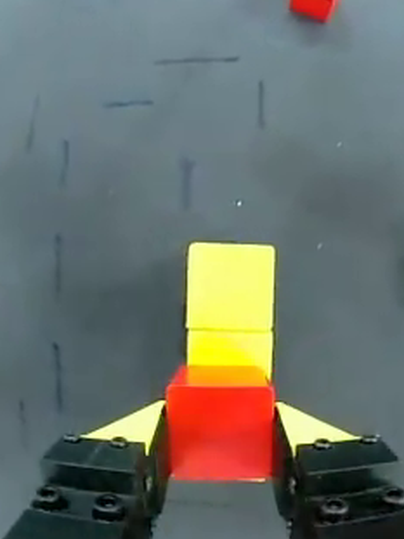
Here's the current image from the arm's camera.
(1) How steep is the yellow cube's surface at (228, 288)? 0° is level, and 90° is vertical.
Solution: 0°.
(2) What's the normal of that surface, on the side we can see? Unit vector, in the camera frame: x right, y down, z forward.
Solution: x=-0.09, y=-0.03, z=-1.00
